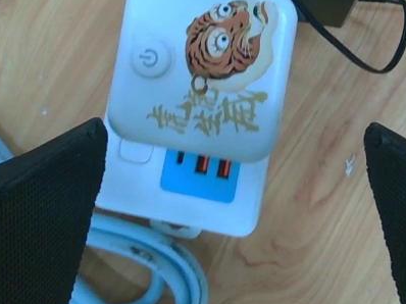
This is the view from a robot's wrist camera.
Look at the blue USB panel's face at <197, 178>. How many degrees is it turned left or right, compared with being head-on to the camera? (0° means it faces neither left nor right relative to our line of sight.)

Left by 9°.

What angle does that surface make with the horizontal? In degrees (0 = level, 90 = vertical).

3°.

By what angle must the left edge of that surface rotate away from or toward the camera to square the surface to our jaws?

Turn it toward the camera by 4°.

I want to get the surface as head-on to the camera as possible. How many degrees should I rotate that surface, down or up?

Turn it up by 4°.

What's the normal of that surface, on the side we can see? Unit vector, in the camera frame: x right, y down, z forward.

[-0.15, 0.02, -0.99]

